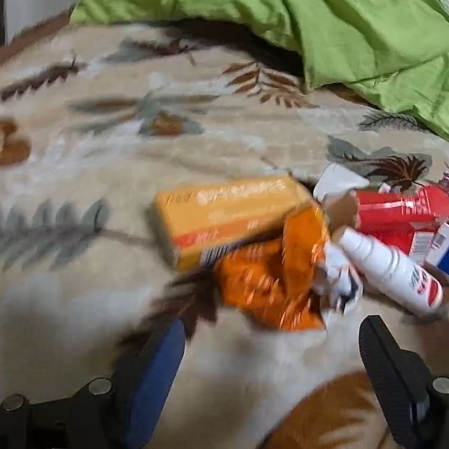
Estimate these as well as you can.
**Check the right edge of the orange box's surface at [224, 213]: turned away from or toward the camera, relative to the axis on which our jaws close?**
Away.

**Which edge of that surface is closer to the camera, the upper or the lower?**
Lower.

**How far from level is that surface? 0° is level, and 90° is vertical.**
4°.

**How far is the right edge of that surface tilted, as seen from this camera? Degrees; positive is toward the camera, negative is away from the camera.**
-14

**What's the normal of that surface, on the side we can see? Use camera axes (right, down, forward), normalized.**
(0.19, -0.61, -0.77)

